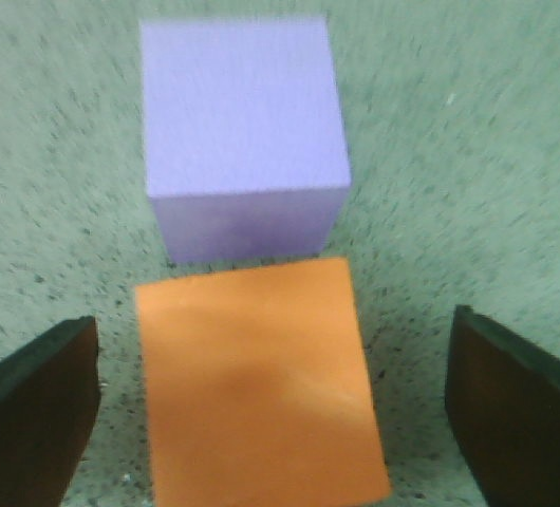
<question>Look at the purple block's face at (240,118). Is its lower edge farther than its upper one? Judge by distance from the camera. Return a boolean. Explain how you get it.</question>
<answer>Normal (right, down, forward): (0.06, -0.29, -0.96)
Result: false</answer>
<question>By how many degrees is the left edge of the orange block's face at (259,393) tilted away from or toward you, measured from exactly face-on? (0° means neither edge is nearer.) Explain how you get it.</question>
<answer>Normal (right, down, forward): (0.06, -0.35, -0.93)
Result: toward me by 1°</answer>
